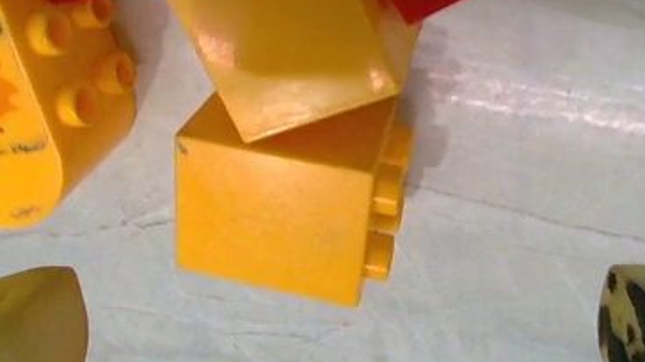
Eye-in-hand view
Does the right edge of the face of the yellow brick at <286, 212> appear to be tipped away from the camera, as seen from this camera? no
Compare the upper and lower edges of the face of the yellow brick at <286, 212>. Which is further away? lower
